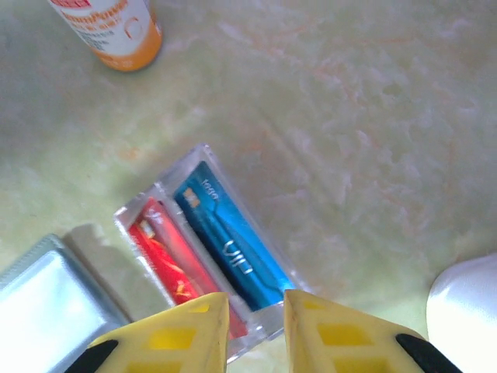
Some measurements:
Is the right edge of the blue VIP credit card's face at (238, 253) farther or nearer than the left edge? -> Nearer.
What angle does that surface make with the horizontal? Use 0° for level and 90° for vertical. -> 22°.
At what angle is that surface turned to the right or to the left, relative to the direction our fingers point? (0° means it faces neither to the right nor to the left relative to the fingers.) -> To the left by 19°.
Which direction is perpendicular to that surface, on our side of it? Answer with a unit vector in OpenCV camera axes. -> x=-0.32, y=0.06, z=-0.94
